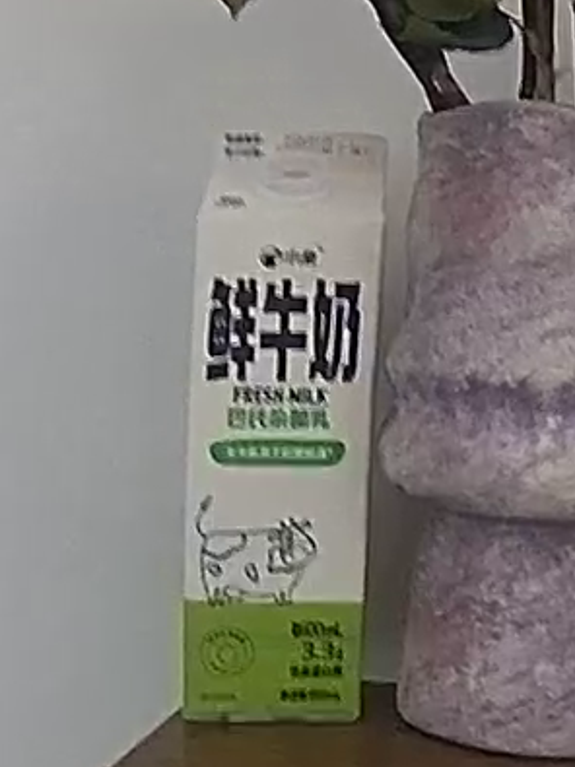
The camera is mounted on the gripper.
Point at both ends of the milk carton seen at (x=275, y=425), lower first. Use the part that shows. (x=273, y=720) and (x=290, y=132)
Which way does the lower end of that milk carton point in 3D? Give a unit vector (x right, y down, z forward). [-0.01, 1.00, 0.05]
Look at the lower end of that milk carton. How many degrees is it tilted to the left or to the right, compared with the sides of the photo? 2 degrees left.
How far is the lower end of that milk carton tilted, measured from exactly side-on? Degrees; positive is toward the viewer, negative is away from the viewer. -4
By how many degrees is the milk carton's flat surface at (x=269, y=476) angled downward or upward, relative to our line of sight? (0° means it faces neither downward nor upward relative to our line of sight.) 7 degrees down.
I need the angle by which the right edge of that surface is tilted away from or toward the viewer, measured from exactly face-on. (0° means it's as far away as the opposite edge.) 3 degrees toward.
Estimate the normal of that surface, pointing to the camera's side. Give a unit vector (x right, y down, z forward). [-0.05, 0.05, -1.00]
